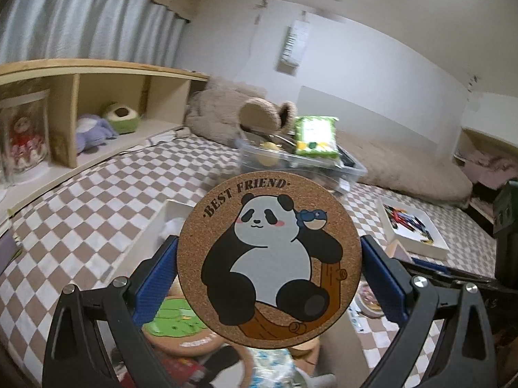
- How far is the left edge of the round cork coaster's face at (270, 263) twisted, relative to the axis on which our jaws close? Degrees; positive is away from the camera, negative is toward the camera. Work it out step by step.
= Normal (right, down, forward): x=-0.01, y=-0.38, z=-0.93
Line between the fingertips: x=1.00, y=0.01, z=-0.03
Result: -1
